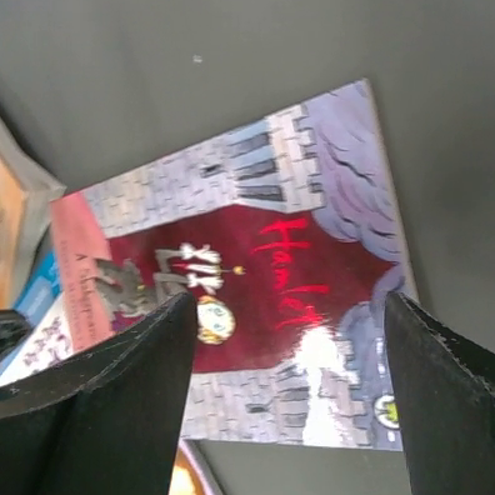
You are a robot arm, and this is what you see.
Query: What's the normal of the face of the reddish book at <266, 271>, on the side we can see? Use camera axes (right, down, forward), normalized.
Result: x=-0.60, y=0.12, z=-0.79
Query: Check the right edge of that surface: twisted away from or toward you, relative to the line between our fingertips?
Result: Toward me.
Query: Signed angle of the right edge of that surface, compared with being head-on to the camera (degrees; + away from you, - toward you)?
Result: -35
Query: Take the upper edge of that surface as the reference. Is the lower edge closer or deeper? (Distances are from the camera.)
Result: Deeper.
